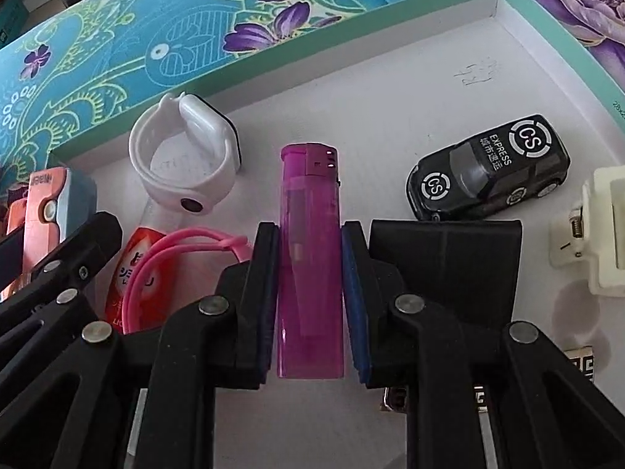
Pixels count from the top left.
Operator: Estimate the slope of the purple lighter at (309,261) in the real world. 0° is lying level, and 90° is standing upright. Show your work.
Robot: Ends: upper (309,143); lower (308,378)
Axis, lower to upper (right, down, forward): [0.00, -0.97, 0.24]
Up: [-0.18, -0.30, -0.94]
Result: 4°
